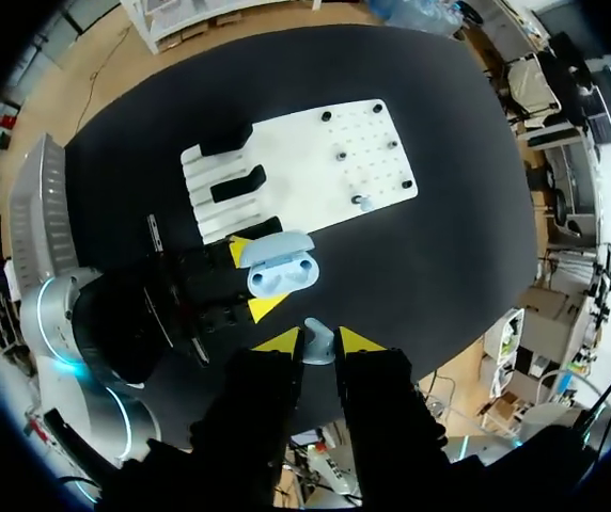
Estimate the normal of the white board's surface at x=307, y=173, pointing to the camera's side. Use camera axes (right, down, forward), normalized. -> (0.12, 0.12, -0.99)
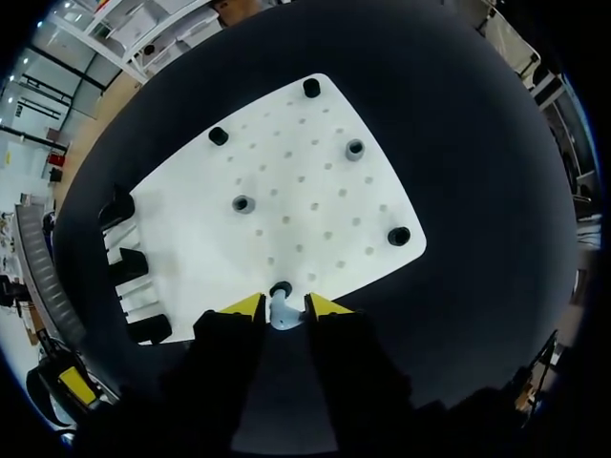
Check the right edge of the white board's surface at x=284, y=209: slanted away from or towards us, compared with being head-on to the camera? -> towards us
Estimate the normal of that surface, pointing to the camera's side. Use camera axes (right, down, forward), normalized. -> (-0.11, -0.04, -0.99)
